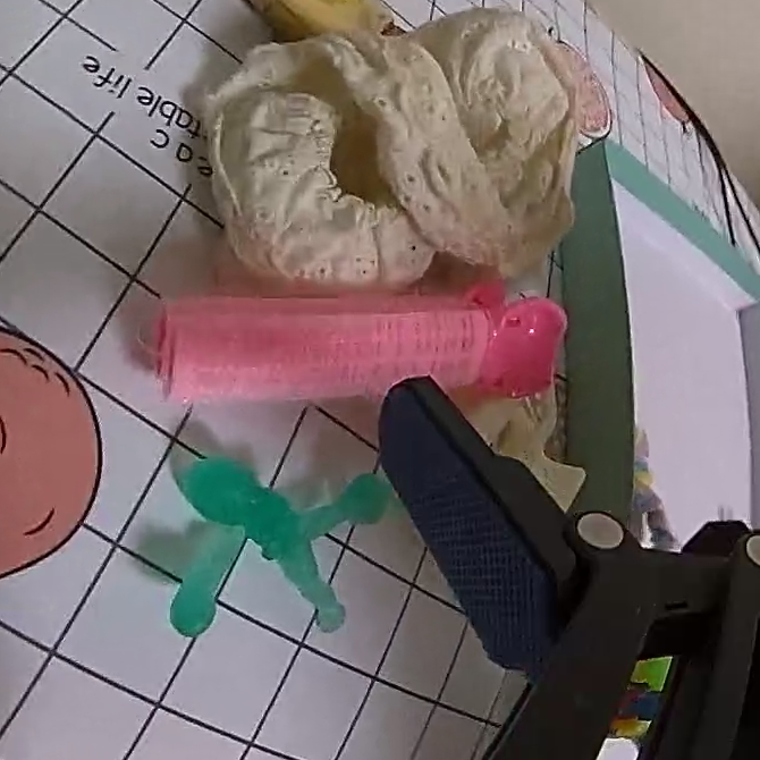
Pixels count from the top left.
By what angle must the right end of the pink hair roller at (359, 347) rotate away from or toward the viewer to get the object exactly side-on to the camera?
Turn it 29° toward the viewer.

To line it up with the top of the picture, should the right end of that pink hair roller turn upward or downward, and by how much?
0°.

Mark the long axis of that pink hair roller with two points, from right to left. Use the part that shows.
(566, 341) and (150, 343)

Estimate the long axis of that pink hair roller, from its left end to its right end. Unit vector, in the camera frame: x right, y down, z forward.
x=0.88, y=0.00, z=0.47

